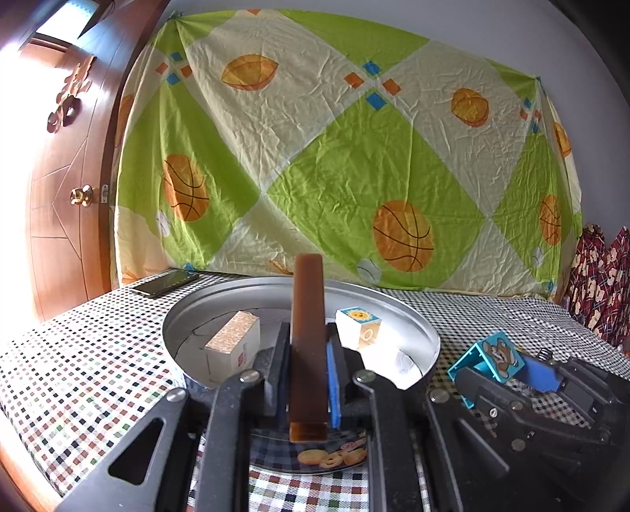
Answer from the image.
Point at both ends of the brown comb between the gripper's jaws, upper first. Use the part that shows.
(309, 254) and (306, 443)
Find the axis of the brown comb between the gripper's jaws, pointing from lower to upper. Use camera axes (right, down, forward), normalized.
[-0.01, -0.74, 0.68]
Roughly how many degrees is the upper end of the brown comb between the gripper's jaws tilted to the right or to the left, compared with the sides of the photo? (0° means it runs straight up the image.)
1 deg right
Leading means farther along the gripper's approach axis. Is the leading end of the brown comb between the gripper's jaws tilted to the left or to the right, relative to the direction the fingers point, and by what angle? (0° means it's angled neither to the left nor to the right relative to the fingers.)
1 deg right
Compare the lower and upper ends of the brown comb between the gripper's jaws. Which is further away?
upper
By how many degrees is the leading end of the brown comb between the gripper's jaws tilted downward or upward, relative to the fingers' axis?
35 deg up
